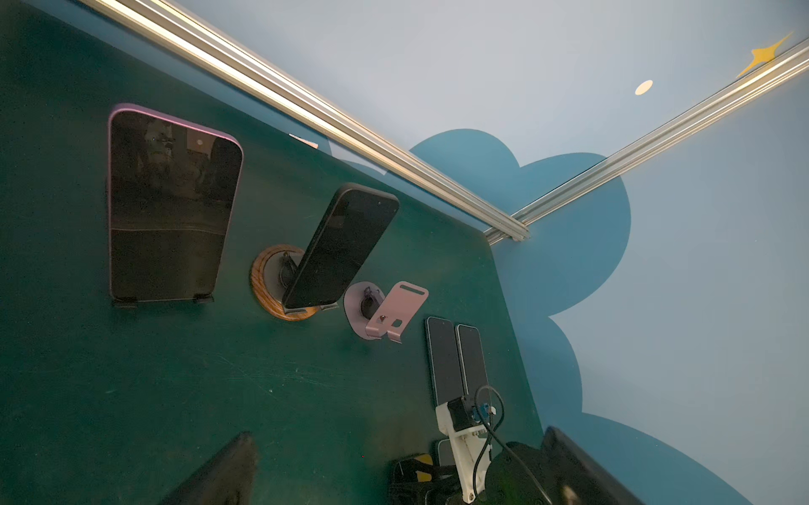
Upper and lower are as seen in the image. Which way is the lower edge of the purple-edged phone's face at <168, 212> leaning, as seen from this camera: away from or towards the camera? away from the camera
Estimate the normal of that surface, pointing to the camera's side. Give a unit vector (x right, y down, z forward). [0.53, 0.63, -0.57]
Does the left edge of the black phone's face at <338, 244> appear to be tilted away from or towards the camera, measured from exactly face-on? towards the camera
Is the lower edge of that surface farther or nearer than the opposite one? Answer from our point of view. farther
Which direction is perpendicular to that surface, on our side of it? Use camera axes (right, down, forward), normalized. [0.49, 0.71, -0.50]
